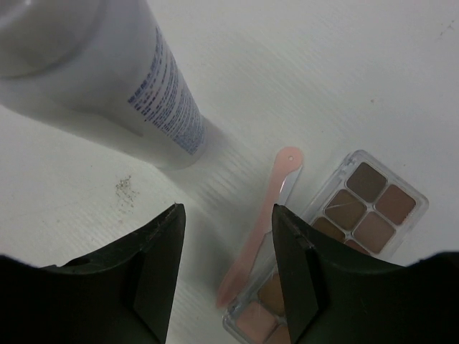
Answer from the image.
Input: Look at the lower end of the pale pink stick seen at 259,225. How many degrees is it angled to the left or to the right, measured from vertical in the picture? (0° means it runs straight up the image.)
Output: 23 degrees left
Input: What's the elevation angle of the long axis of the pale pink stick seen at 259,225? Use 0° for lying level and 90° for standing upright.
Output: 0 degrees
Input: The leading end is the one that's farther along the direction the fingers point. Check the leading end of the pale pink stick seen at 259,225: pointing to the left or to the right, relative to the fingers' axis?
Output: Right
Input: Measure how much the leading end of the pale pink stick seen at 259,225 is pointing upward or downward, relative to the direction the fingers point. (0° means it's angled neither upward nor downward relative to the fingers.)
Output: 36 degrees up
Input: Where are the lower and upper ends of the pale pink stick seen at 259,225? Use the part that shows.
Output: 224,310 and 292,146
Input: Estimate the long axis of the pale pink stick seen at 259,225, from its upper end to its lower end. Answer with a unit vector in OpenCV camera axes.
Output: (-0.39, 0.92, -0.07)
